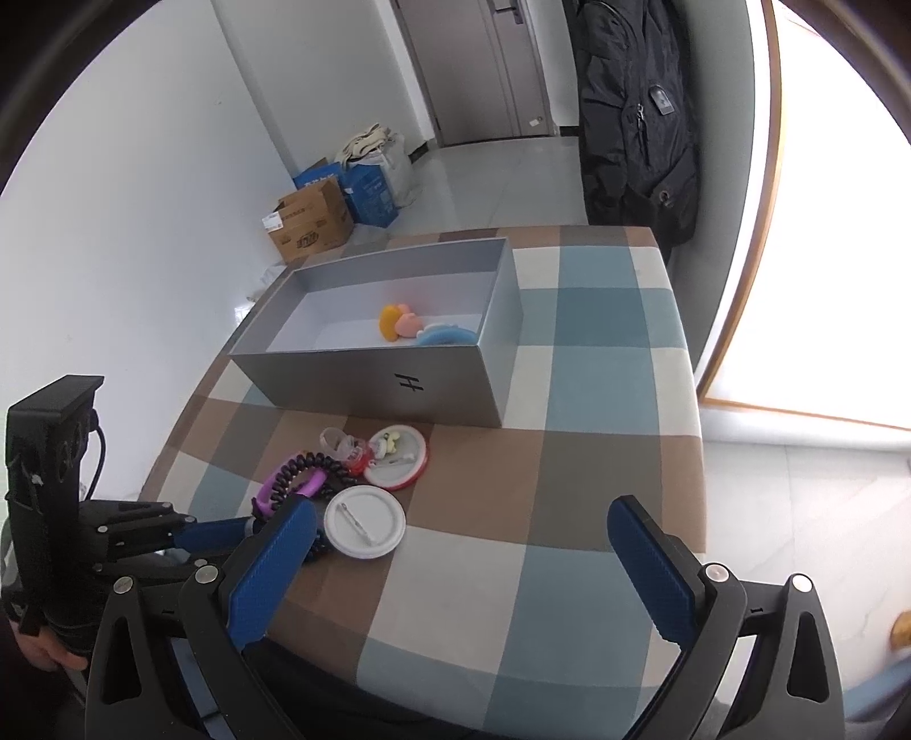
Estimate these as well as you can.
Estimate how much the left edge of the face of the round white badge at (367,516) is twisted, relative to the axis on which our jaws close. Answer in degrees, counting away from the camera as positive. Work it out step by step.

Normal (right, down, forward): [0.17, -0.77, -0.62]
Line between the fingertips: [1.00, 0.00, -0.02]
Result: -11

